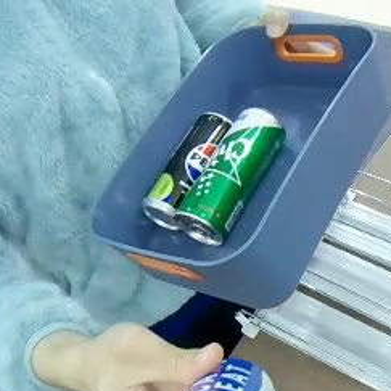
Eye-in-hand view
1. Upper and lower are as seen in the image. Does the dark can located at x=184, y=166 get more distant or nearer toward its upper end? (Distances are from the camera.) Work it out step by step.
Ends: upper x=220, y=114; lower x=151, y=220
Axis, lower to upper (right, down, forward): [0.49, -0.81, 0.32]
Result: More distant
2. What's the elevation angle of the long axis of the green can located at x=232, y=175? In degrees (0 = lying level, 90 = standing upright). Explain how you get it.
Ends: upper x=270, y=112; lower x=196, y=239
Axis, lower to upper (right, down, forward): [0.46, -0.82, 0.33]
Up: [-0.43, -0.59, -0.68]
Result: 3 degrees
